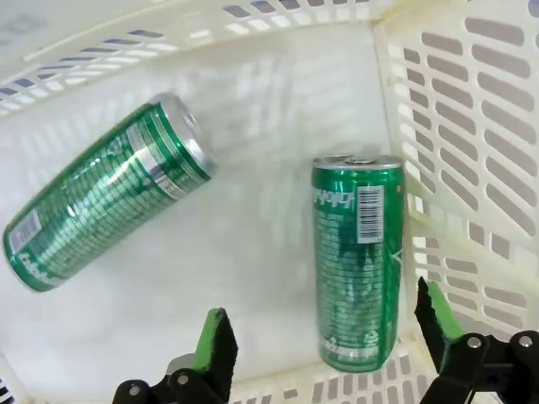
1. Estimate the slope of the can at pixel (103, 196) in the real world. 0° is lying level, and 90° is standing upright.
1 deg.
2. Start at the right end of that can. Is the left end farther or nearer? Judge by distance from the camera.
Farther.
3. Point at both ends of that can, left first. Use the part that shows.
(18, 277) and (197, 123)
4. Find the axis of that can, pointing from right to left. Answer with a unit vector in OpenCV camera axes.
x=-0.83, y=0.56, z=0.08
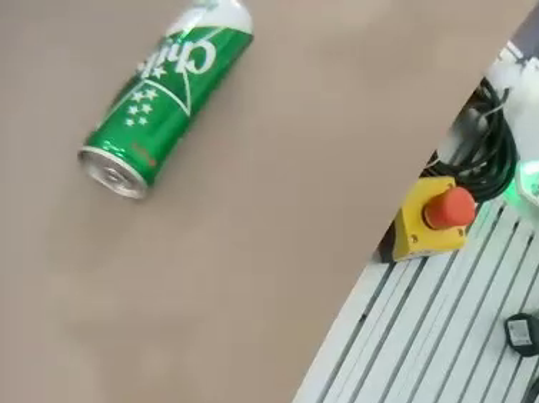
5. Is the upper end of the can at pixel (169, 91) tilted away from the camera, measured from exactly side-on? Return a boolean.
True
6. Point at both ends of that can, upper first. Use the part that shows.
(239, 2) and (108, 187)
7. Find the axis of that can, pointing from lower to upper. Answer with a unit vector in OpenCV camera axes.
x=0.43, y=-0.84, z=0.35
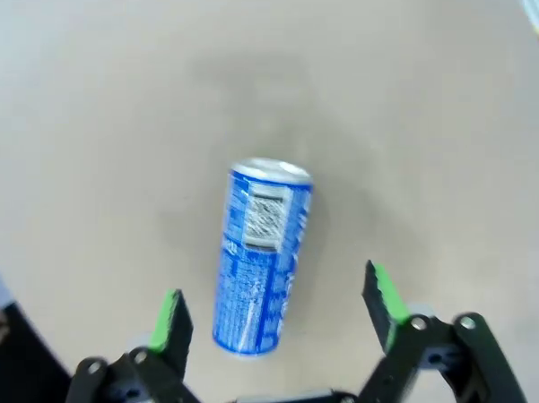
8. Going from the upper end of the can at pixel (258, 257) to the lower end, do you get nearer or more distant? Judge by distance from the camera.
More distant.
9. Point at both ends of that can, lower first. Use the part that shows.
(242, 354) and (273, 159)
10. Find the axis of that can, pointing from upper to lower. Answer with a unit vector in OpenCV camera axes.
x=-0.15, y=0.96, z=0.24
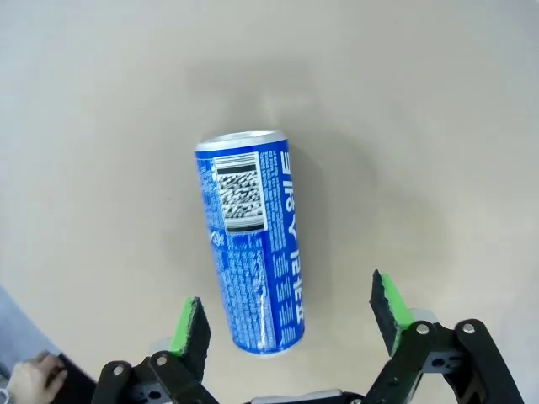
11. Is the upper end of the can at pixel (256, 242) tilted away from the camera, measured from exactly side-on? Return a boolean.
False
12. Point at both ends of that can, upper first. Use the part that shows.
(242, 132) and (272, 353)
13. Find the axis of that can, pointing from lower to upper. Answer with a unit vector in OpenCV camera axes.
x=-0.11, y=-0.96, z=-0.25
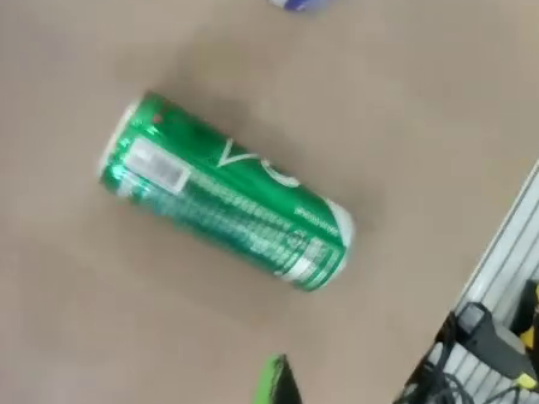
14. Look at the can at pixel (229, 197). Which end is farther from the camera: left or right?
The right end.
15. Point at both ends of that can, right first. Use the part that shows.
(345, 262) and (115, 129)
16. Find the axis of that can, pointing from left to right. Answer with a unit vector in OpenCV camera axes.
x=0.83, y=0.48, z=0.28
